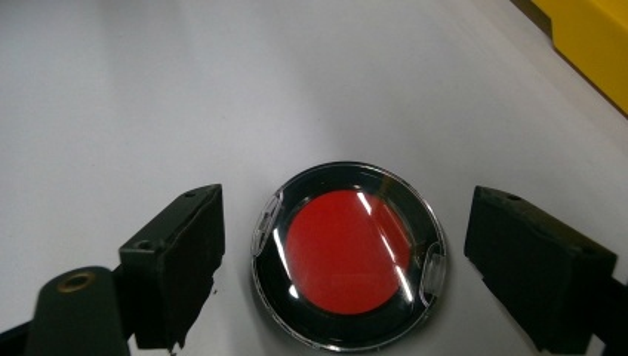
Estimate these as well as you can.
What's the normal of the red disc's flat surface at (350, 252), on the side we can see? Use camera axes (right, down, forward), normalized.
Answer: [-0.09, -0.42, -0.90]
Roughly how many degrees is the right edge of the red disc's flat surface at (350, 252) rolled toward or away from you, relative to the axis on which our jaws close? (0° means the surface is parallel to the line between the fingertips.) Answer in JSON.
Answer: {"direction": "toward", "degrees": 6}
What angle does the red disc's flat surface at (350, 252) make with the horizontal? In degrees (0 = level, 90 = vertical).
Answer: 1 degree
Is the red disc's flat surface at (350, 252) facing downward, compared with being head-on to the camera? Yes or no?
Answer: no
